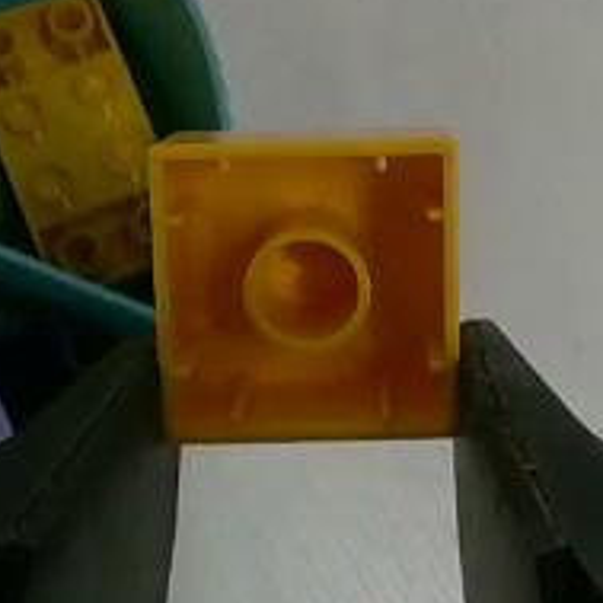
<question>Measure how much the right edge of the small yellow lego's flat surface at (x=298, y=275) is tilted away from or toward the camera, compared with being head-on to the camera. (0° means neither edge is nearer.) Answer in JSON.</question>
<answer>{"direction": "toward", "degrees": 6}</answer>
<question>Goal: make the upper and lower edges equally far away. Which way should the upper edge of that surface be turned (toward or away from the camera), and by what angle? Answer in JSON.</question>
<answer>{"turn": "toward", "degrees": 4}</answer>
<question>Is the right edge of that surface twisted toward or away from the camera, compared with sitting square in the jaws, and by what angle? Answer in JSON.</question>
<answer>{"direction": "toward", "degrees": 2}</answer>
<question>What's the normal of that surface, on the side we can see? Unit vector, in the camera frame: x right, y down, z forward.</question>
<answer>(-0.10, -0.05, -0.99)</answer>
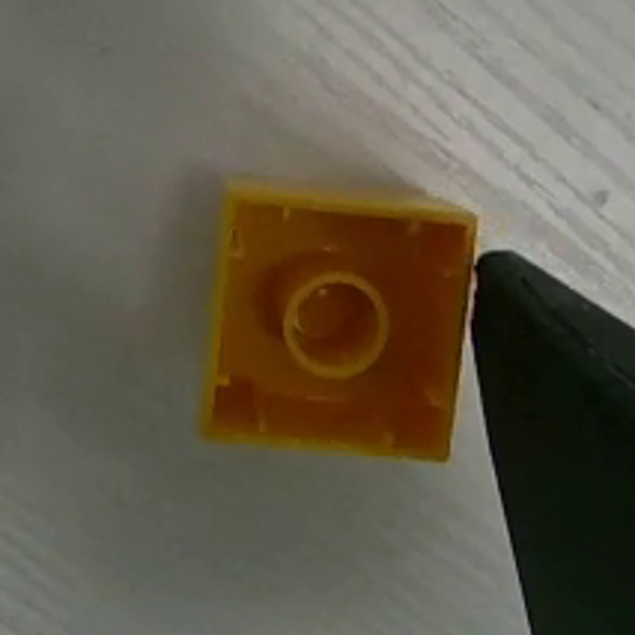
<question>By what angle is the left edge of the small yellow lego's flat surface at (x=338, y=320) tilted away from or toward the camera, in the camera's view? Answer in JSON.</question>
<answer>{"direction": "away", "degrees": 2}</answer>
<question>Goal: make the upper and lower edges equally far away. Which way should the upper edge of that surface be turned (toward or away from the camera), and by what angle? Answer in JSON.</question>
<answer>{"turn": "away", "degrees": 8}</answer>
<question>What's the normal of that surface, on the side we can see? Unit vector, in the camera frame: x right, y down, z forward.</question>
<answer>(-0.06, 0.13, -0.99)</answer>
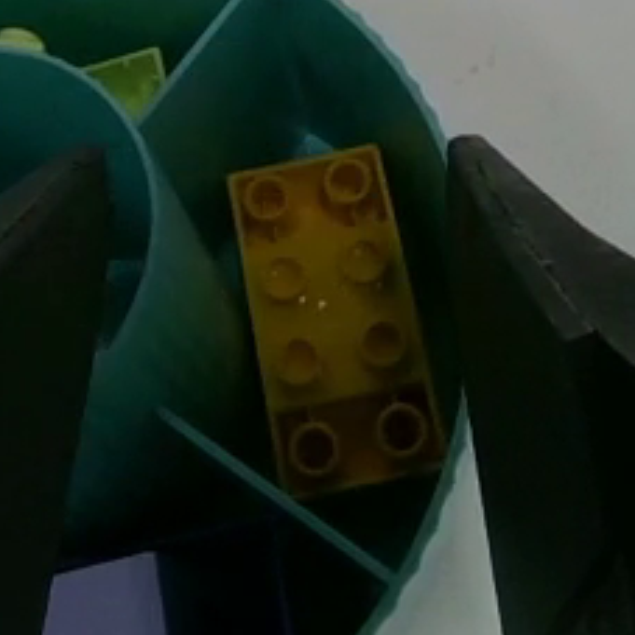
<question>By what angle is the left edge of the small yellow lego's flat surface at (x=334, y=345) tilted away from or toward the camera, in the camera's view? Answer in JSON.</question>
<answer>{"direction": "away", "degrees": 9}</answer>
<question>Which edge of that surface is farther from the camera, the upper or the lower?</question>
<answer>The upper edge</answer>
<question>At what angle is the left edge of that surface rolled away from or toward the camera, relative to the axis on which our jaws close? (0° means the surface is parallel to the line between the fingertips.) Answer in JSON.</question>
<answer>{"direction": "away", "degrees": 9}</answer>
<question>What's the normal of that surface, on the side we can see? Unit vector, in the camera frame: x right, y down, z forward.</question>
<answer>(-0.16, -0.20, -0.97)</answer>
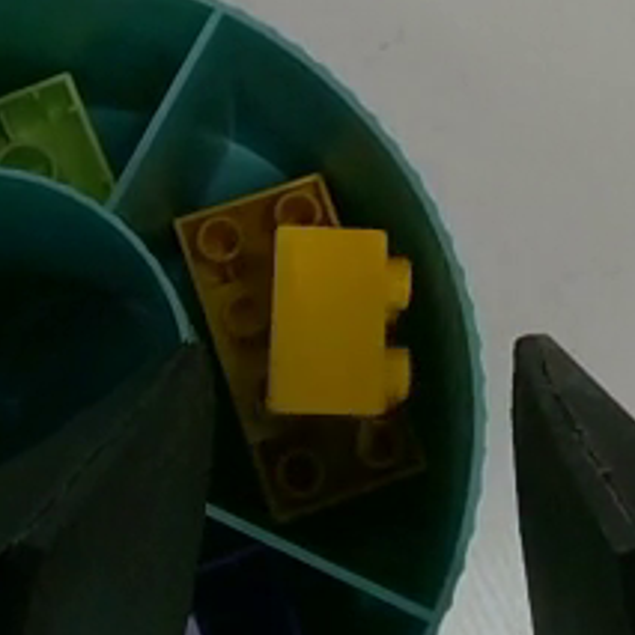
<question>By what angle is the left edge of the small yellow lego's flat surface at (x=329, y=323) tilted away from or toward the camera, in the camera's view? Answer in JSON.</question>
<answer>{"direction": "toward", "degrees": 5}</answer>
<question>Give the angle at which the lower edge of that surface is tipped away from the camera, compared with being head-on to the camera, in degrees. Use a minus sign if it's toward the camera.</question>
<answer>-8</answer>
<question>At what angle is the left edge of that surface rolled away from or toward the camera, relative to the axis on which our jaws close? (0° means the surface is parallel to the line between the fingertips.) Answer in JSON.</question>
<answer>{"direction": "toward", "degrees": 9}</answer>
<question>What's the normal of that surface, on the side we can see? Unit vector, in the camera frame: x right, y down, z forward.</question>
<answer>(0.07, -0.14, -0.99)</answer>
